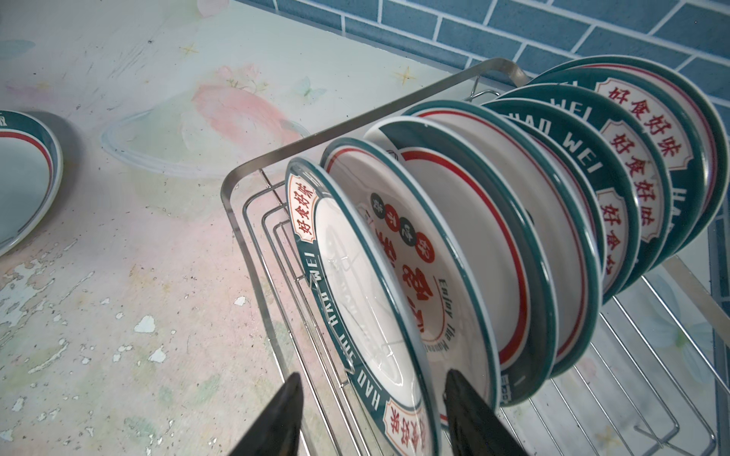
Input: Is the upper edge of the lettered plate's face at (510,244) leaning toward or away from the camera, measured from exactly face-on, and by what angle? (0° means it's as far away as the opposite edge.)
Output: 21 degrees toward
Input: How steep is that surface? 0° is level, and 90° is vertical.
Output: 65 degrees
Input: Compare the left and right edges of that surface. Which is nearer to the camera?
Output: right
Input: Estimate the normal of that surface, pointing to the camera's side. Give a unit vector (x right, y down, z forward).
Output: x=-0.77, y=0.29, z=-0.56
